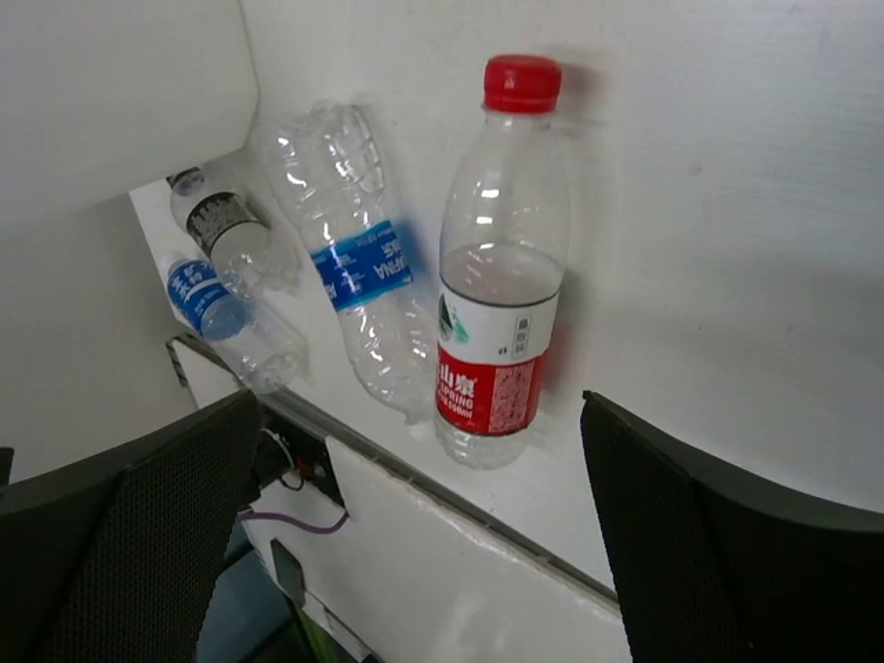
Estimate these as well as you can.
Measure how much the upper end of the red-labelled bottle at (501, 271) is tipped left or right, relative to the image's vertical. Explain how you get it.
Ends: upper (524, 55); lower (479, 468)
Result: right by 6 degrees
